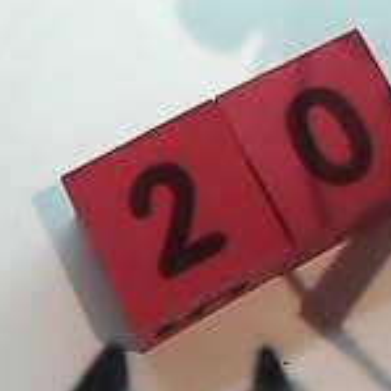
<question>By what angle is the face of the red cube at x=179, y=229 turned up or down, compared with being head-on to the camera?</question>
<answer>11° up</answer>
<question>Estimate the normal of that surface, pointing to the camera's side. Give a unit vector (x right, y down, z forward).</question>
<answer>[0.01, -0.21, -0.98]</answer>
